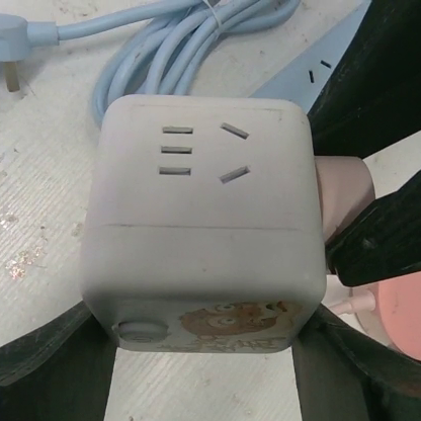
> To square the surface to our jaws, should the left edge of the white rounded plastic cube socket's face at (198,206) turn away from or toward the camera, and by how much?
Turn it away from the camera by 3°.
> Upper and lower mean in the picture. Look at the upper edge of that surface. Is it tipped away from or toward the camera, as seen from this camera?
Away from the camera.
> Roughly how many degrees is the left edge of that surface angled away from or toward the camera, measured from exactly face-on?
0°.
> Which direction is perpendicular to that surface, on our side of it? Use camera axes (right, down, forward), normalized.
(0.03, -0.40, -0.92)
